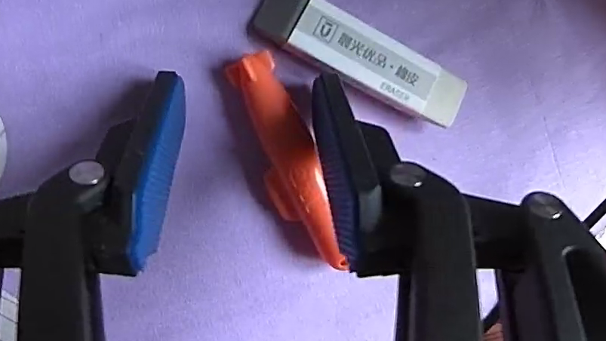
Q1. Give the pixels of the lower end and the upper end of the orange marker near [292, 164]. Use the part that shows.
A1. [335, 273] and [250, 53]

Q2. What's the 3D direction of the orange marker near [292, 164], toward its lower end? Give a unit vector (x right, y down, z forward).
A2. [0.35, 0.92, 0.15]

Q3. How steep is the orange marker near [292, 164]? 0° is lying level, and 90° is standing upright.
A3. 2°

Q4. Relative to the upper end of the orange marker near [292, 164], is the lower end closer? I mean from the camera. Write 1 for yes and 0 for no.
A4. 0

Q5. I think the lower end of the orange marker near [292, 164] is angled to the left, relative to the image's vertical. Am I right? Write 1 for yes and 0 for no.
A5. 0

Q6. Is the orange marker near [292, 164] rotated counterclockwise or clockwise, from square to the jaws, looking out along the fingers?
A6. CCW

